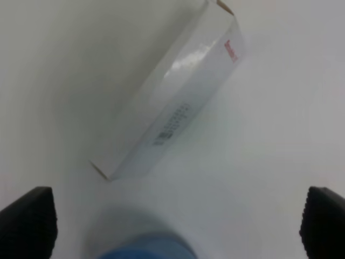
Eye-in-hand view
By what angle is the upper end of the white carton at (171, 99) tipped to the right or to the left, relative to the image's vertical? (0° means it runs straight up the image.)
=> To the right by 37 degrees
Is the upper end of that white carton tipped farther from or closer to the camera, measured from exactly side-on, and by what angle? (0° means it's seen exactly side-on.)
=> Closer to the camera by 7 degrees
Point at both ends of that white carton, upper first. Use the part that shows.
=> (236, 13) and (110, 182)
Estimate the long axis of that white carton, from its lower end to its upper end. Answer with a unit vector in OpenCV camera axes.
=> x=0.60, y=-0.78, z=-0.18
